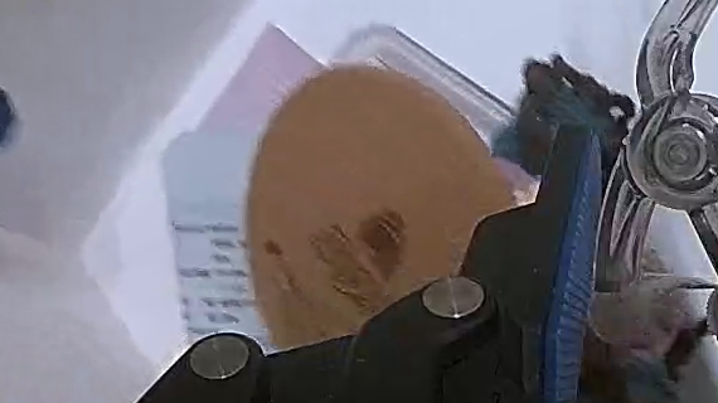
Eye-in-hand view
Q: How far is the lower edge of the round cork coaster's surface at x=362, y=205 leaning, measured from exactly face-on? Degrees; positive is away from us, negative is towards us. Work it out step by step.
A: Normal (right, down, forward): (-0.69, 0.03, -0.73)
Result: 2
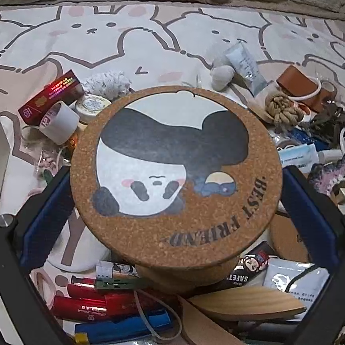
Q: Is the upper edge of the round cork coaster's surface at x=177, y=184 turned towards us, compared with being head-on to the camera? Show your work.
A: Normal (right, down, forward): (0.02, -0.50, -0.87)
Result: no
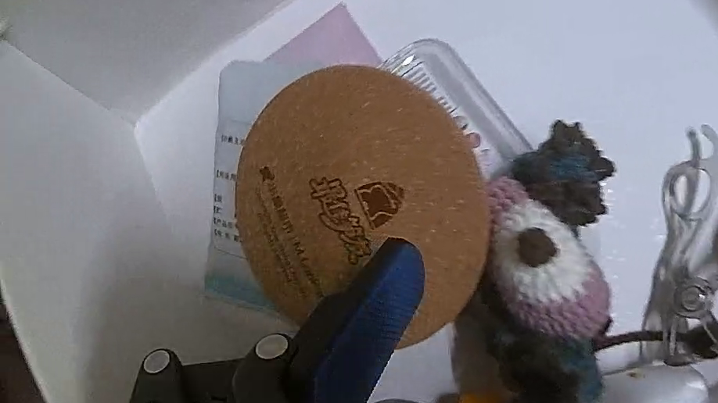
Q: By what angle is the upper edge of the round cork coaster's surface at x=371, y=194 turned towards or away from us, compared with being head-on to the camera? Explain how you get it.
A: Normal (right, down, forward): (-0.34, 0.07, -0.94)
Result: towards by 3 degrees
